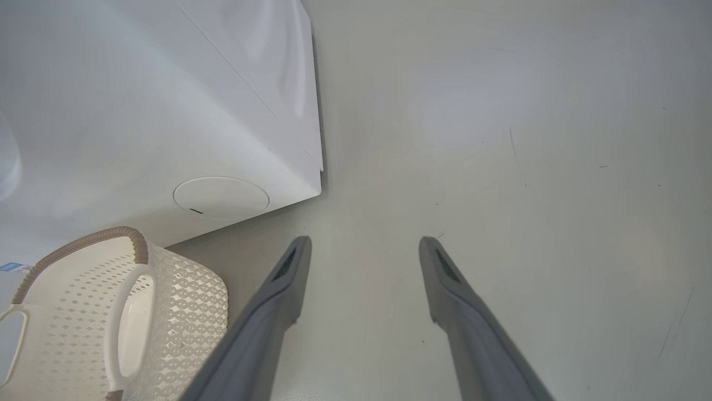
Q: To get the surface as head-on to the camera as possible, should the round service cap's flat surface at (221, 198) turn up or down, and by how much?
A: turn it up by 62°
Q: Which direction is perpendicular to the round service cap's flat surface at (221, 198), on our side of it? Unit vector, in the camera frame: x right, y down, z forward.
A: (0.14, 0.88, -0.45)
